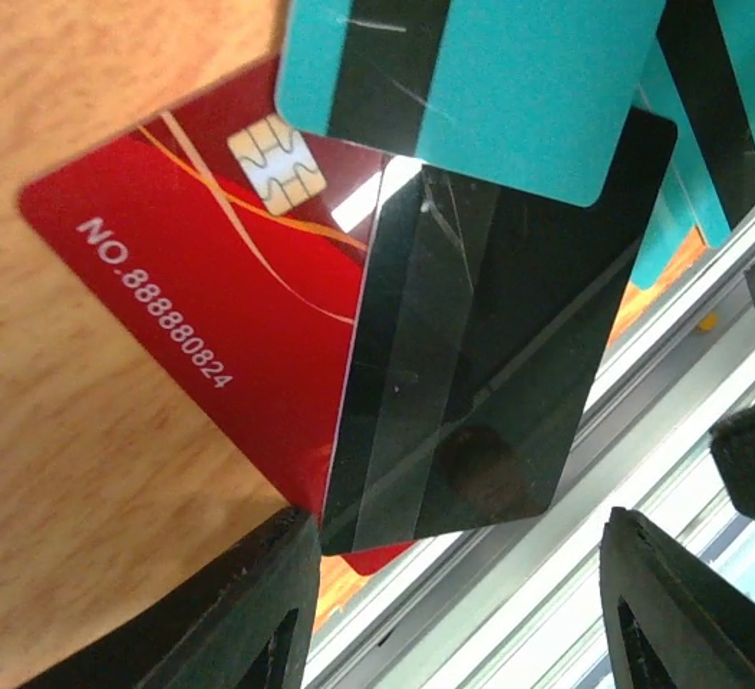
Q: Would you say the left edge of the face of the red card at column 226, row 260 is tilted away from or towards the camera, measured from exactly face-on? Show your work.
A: Normal (right, down, forward): (0.36, 0.42, -0.83)
Result: Towards the camera.
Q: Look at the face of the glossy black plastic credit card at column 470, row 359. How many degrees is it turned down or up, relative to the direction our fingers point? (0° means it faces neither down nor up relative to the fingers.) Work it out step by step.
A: Normal (right, down, forward): (0.38, 0.41, -0.83)
Fingers: (0.14, -0.44, 0.89)
Result: Down by 2°.
